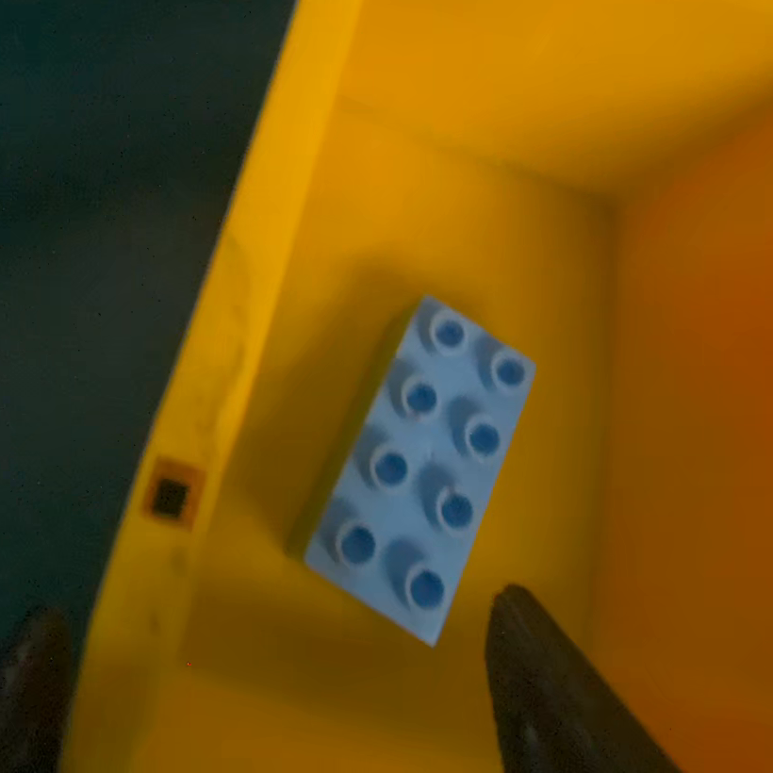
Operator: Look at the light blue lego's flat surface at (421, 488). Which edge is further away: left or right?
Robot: Right.
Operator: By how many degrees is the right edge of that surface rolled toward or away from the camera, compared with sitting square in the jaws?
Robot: 5 deg away.
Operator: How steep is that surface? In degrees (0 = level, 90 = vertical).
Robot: 5 deg.
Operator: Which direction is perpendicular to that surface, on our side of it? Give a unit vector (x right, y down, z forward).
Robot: (0.27, -0.16, -0.95)
